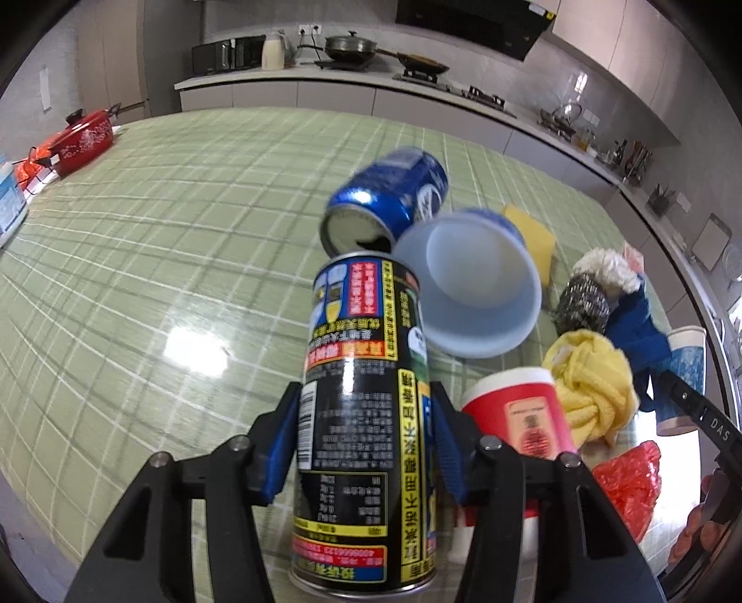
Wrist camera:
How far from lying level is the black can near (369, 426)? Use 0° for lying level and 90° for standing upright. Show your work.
Ends: upper (370, 250); lower (366, 597)
Axis, lower to upper (right, down, forward): x=0.00, y=-0.82, z=0.57
Up: x=0.15, y=-0.59, z=-0.79
Result: 2 deg
